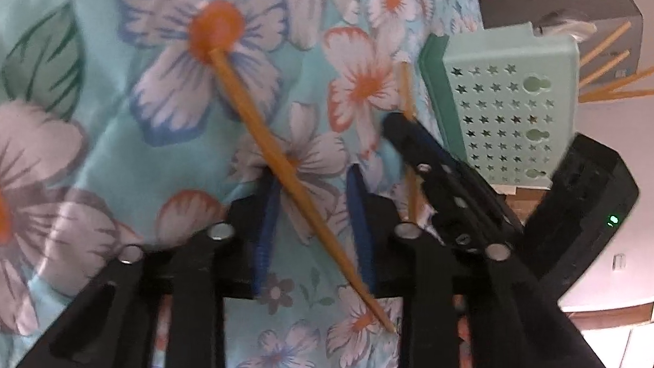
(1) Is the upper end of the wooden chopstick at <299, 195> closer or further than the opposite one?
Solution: Closer.
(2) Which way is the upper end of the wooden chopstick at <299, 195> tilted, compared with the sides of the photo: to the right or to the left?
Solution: Left.
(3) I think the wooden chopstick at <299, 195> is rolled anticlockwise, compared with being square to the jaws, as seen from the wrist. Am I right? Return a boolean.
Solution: True
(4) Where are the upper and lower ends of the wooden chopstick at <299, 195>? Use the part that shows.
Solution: <213, 48> and <394, 333>
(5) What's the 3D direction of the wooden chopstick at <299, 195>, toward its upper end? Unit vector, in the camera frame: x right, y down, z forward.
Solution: (-0.36, -0.68, -0.64)
